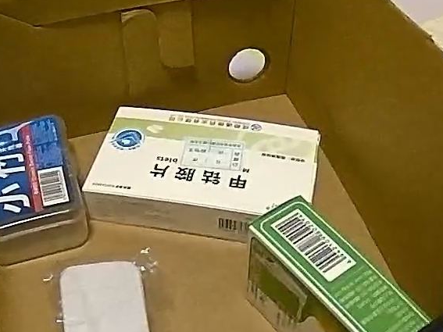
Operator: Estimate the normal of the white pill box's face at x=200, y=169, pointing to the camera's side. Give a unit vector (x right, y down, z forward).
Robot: (0.00, -0.69, -0.72)
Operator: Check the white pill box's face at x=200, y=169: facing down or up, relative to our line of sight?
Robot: up
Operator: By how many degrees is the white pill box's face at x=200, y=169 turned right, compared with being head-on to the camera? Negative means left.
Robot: -2
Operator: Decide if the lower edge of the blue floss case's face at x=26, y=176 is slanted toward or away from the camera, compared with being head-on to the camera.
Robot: toward
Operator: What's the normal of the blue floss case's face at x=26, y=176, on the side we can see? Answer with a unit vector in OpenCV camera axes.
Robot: (0.06, -0.70, -0.71)
